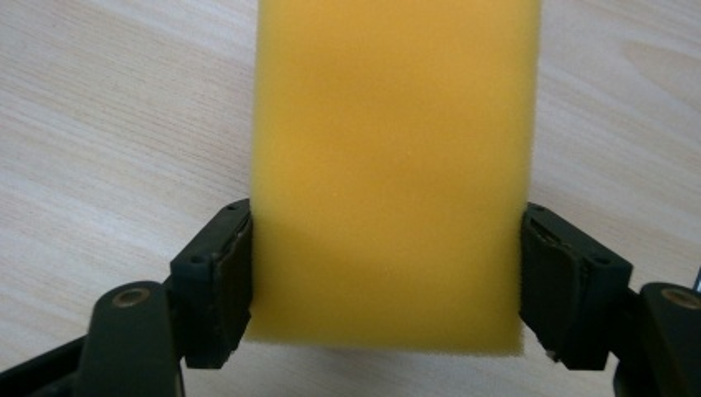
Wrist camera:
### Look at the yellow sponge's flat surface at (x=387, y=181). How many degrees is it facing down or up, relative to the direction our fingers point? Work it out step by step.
Normal (right, down, forward): (-0.04, 0.03, -1.00)
Fingers: (-0.01, -0.30, 0.96)
Result: Up by 16°

